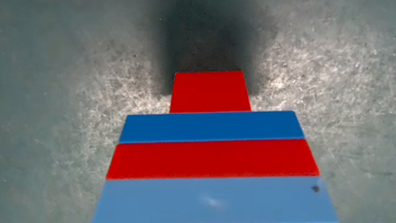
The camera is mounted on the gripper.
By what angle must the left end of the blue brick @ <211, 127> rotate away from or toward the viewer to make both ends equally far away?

Turn it away from the viewer by 4°

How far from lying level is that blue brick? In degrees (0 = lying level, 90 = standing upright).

4°

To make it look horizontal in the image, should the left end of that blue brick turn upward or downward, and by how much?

Turn it upward by 1°

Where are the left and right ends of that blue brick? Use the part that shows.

<119, 129> and <303, 125>

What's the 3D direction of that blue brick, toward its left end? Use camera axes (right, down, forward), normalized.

x=-1.00, y=0.02, z=-0.04

